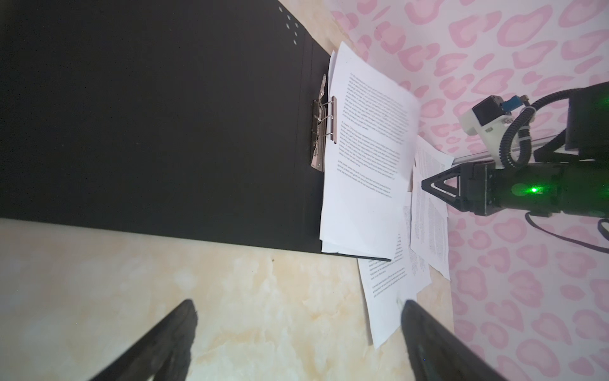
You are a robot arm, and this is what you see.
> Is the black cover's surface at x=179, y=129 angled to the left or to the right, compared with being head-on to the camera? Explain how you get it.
Normal (right, down, forward): x=0.71, y=-0.17, z=-0.68
Result: Right
